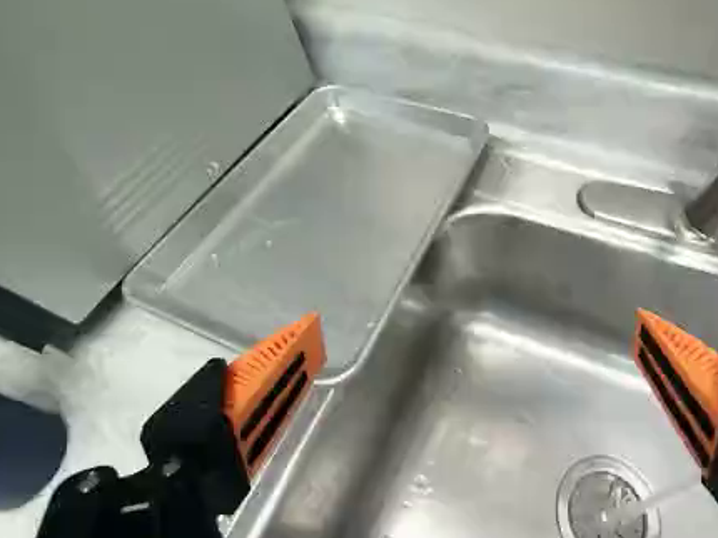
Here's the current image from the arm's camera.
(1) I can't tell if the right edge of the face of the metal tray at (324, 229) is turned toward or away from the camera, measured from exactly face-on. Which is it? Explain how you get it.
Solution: Normal (right, down, forward): (-0.25, -0.51, -0.82)
Result: toward
